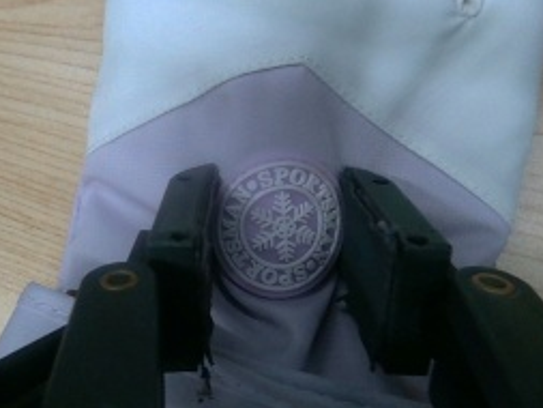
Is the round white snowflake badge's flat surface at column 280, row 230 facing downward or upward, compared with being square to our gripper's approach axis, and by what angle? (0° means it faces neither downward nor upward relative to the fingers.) upward by 29°
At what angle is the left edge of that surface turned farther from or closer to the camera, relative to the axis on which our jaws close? farther from the camera by 2°
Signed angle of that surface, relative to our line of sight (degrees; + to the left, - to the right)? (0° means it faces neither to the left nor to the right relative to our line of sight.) -4
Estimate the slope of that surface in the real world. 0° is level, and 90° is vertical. 8°
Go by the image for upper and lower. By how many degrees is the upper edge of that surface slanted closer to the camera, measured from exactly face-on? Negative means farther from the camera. -6
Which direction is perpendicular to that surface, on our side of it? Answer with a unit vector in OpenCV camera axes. [0.05, -0.16, -0.99]
